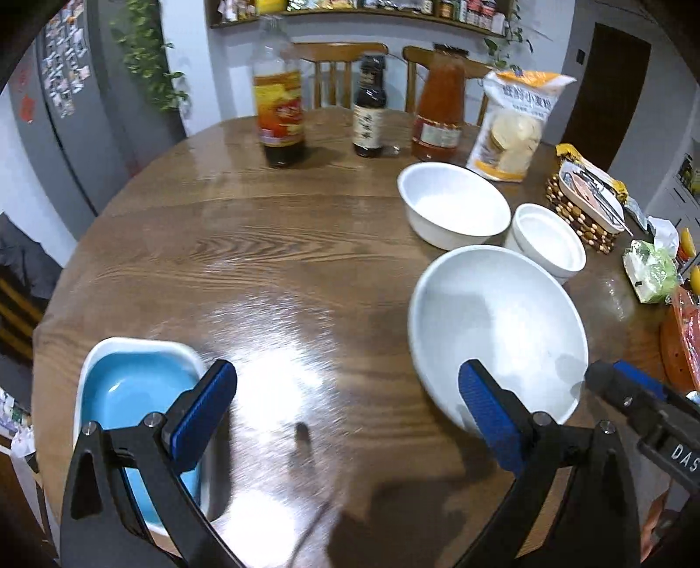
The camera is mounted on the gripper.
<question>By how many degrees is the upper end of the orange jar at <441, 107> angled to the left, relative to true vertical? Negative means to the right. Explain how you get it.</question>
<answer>Ends: upper <449, 52>; lower <431, 162>
Axis, lower to upper (right, down, forward): (0.05, -0.70, -0.71)
Up: (0.02, -0.57, -0.82)
Result: 1</answer>
